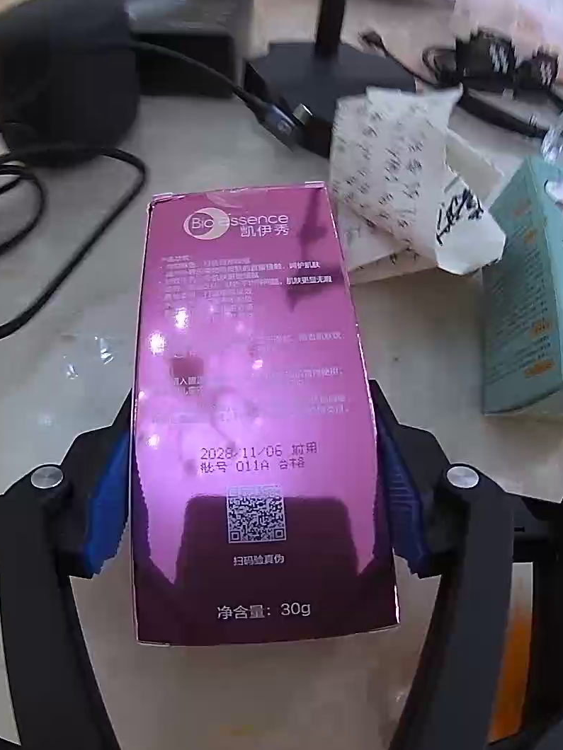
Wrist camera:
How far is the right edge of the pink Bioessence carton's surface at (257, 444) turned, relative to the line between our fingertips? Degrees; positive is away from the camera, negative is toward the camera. -3
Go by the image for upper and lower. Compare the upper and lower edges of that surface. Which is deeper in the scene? the upper edge
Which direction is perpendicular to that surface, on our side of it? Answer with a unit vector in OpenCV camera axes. (0.02, -0.36, -0.93)
